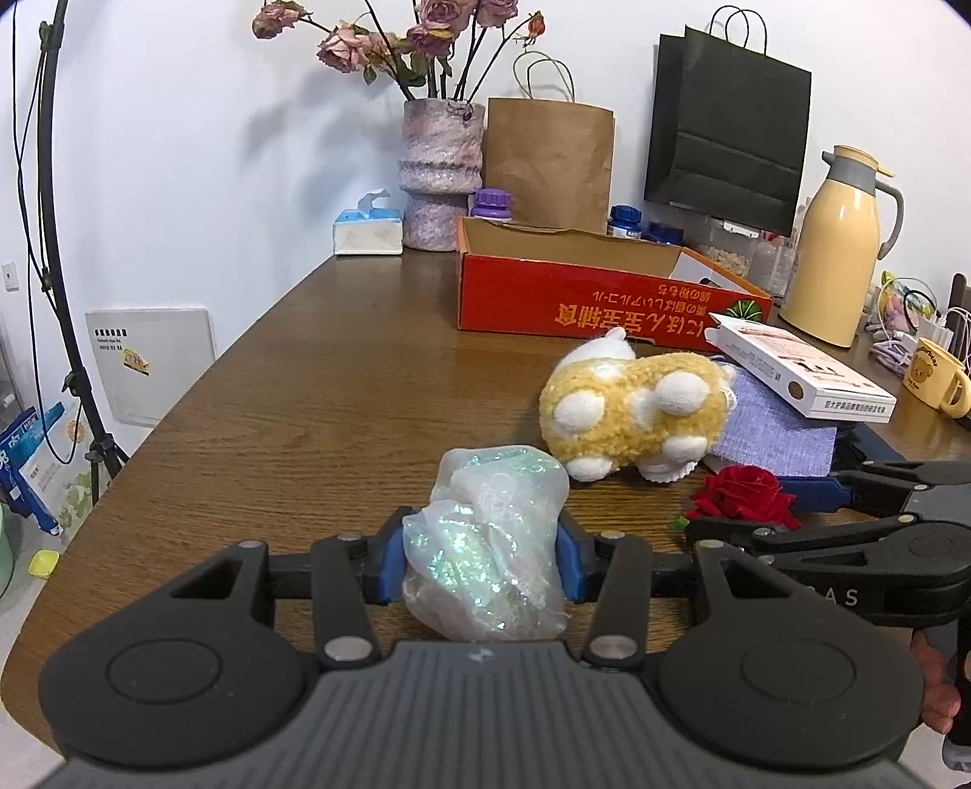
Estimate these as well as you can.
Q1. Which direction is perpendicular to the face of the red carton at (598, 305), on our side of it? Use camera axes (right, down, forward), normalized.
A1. (0.07, 0.56, -0.83)

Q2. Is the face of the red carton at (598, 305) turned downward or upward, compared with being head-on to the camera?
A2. Down.

